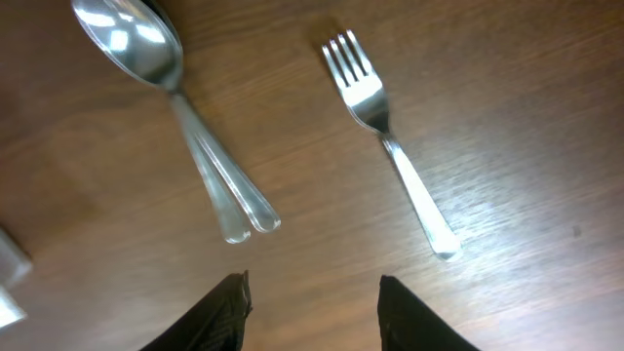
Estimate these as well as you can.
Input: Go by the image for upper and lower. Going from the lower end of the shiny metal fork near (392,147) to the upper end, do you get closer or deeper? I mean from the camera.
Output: closer
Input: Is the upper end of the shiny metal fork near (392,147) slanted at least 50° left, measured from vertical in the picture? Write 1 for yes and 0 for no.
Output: 0
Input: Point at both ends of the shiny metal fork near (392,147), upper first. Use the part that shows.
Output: (332,39) and (453,260)
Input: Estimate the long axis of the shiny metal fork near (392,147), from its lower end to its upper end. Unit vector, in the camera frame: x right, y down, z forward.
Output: (-0.52, -0.81, -0.27)
